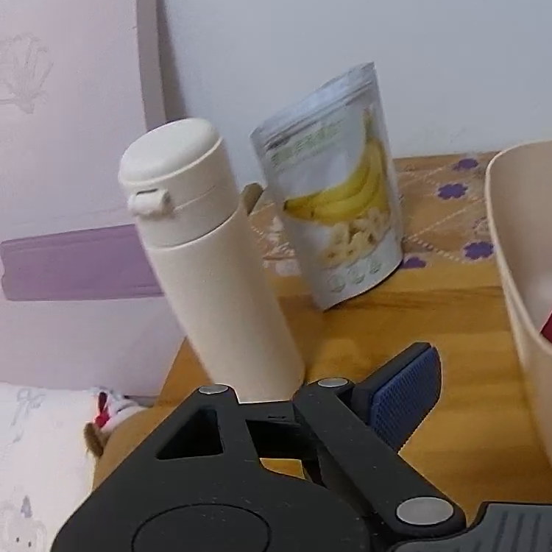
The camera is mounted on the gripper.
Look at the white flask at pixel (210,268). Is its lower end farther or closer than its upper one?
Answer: farther
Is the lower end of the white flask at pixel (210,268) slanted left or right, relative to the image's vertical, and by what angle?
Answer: 22 degrees right
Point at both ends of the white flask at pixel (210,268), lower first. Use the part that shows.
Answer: (276,404) and (161,126)
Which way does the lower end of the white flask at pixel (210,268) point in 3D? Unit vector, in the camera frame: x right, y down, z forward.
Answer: x=0.29, y=0.77, z=0.57
